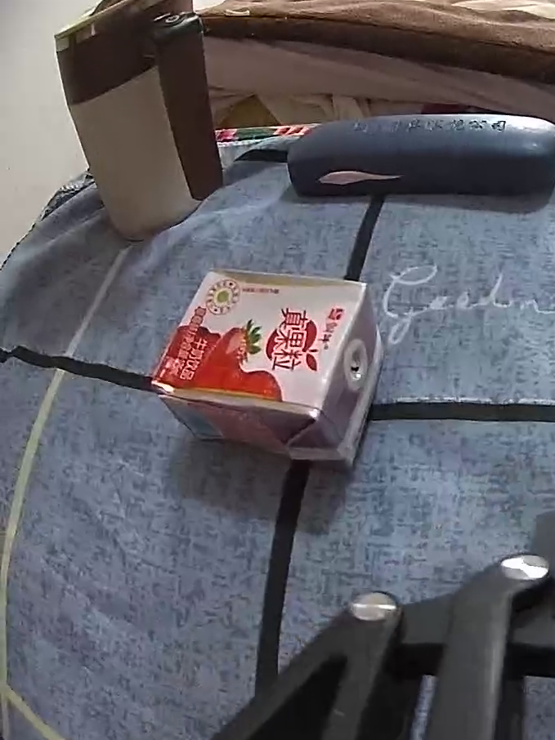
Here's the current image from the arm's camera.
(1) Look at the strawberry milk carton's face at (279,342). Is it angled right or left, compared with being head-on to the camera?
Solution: left
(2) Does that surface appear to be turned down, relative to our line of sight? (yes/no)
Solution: no
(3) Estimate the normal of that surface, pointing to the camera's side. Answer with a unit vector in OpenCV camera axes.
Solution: x=-0.40, y=-0.58, z=-0.71
